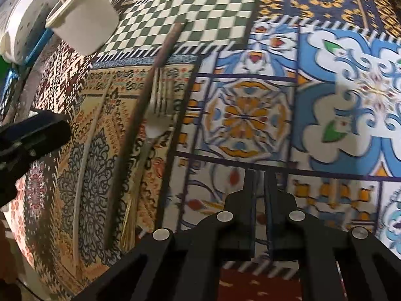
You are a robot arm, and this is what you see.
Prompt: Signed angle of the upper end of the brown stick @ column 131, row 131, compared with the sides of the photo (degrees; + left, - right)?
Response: -18

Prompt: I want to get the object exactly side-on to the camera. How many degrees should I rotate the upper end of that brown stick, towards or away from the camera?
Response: Turn it 8° towards the camera.

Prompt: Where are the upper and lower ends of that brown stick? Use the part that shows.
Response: column 181, row 20 and column 108, row 249

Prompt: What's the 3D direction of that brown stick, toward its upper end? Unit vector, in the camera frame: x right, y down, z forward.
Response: x=0.27, y=-0.96, z=0.11

